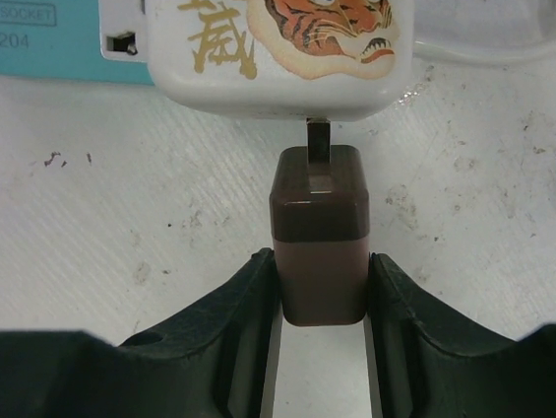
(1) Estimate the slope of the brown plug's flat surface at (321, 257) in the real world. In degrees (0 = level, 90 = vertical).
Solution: 8 deg
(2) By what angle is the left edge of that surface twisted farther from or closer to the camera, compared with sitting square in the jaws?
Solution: Closer to the camera by 3 deg
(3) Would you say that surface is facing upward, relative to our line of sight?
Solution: No
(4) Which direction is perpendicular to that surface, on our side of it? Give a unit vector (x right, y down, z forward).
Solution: x=-0.06, y=0.36, z=-0.93
